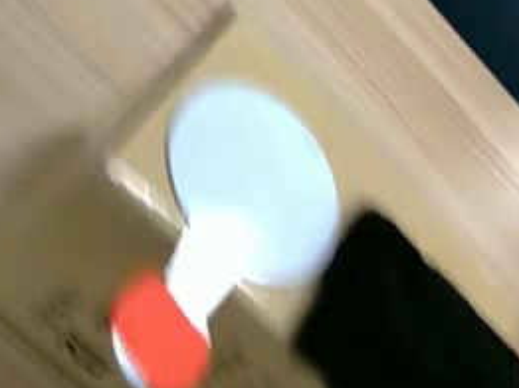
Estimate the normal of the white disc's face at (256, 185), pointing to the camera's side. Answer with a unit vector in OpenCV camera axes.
(0.60, -0.37, -0.71)
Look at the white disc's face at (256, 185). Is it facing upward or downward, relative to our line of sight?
Up
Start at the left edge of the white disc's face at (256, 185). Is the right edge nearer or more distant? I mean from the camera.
More distant
